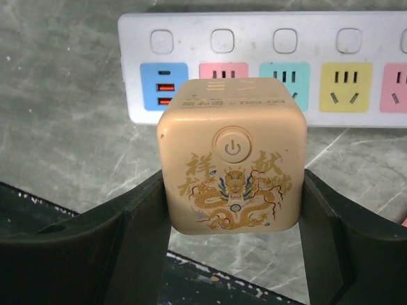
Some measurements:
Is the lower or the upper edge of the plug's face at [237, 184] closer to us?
upper
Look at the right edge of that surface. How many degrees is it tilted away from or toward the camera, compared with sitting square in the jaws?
4° away
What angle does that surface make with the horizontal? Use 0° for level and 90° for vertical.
8°
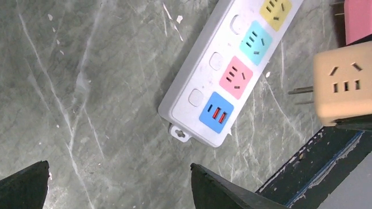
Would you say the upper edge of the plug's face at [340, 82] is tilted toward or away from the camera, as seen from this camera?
away
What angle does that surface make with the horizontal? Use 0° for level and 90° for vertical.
66°
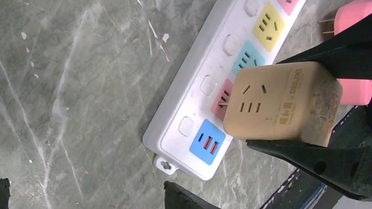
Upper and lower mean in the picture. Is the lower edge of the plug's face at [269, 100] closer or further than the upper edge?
closer
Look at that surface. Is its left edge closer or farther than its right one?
farther
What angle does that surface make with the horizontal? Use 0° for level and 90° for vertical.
80°
